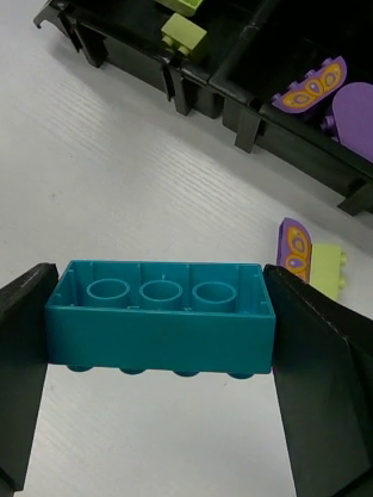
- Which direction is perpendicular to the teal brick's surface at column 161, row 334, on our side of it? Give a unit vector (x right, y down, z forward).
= [-0.03, 0.42, -0.91]
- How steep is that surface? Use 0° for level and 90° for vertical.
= 33 degrees.
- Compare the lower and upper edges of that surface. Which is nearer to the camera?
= The upper edge.
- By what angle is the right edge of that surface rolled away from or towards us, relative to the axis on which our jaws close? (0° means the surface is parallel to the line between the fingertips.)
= Towards us by 4 degrees.
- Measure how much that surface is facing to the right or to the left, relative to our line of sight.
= To the left by 5 degrees.
